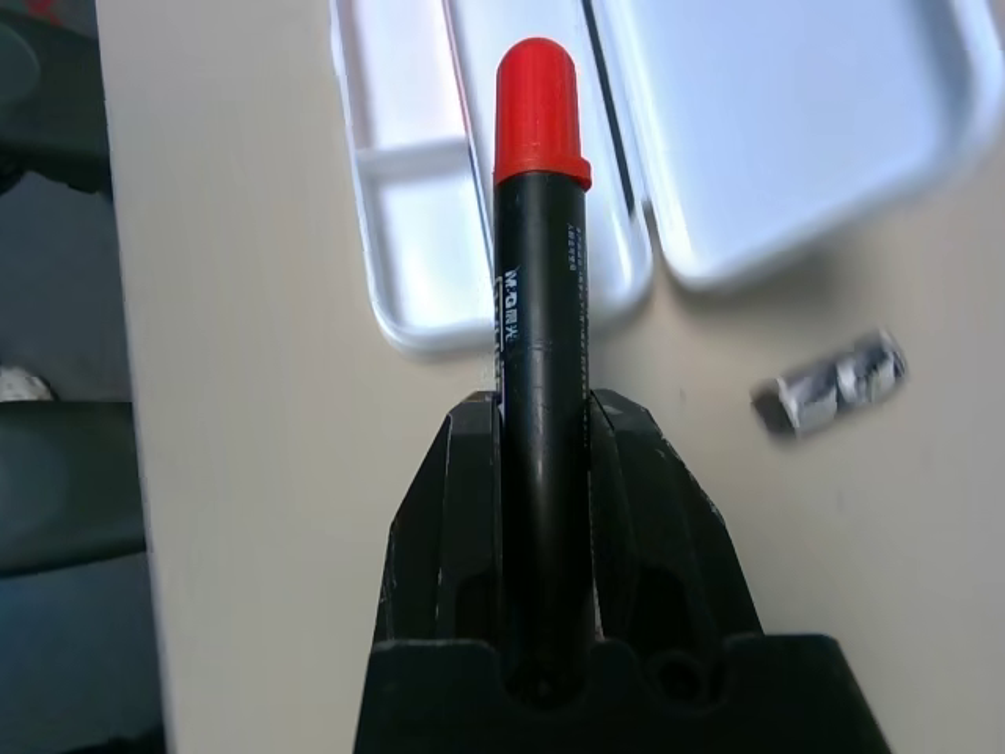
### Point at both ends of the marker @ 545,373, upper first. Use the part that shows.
535,39 and 554,706

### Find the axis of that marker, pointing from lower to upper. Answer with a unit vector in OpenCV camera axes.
x=-0.01, y=-0.98, z=0.20

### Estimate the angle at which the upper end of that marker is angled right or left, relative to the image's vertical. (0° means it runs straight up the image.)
2° left

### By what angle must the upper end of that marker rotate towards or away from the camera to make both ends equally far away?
turn it 16° towards the camera

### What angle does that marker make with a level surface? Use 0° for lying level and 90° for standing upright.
2°

